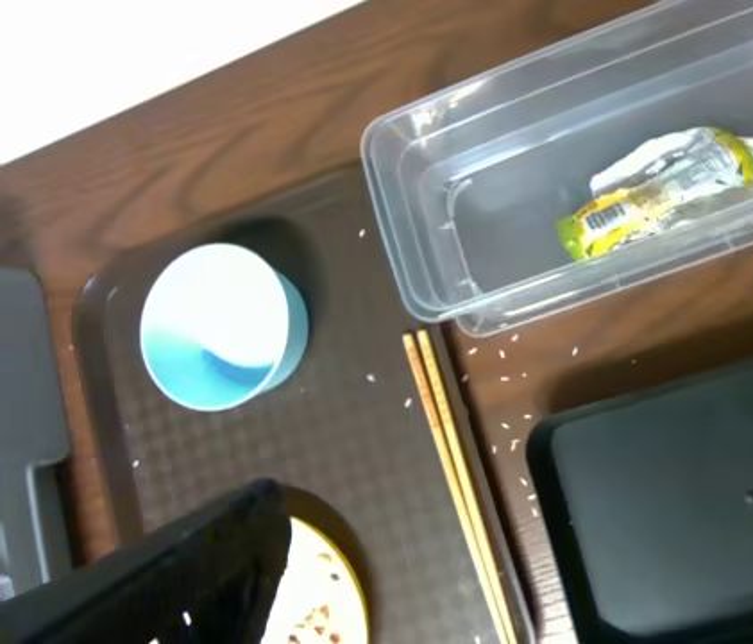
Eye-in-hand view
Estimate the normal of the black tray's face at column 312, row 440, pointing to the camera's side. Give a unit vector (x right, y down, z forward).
x=-0.44, y=-0.09, z=-0.89
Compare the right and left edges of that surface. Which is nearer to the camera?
the right edge
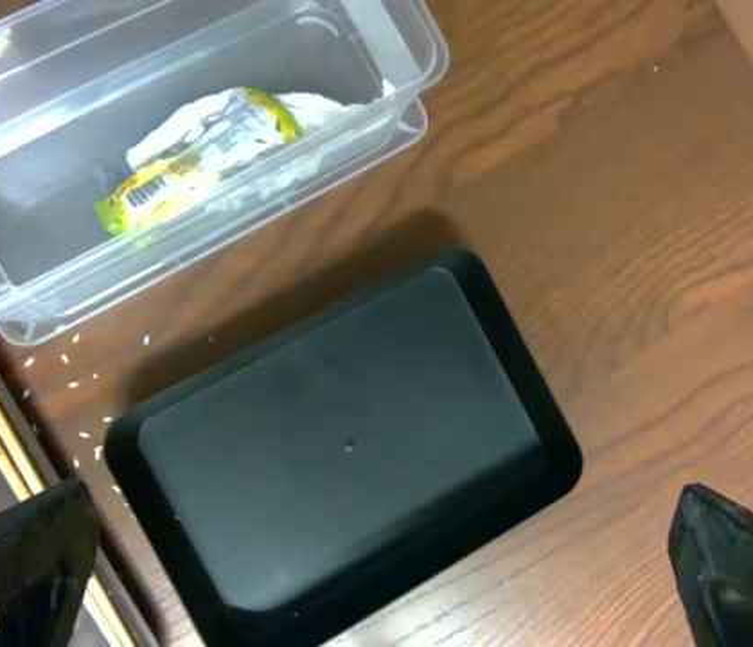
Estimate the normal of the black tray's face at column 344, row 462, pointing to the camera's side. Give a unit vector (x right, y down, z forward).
x=0.13, y=-0.05, z=-0.99
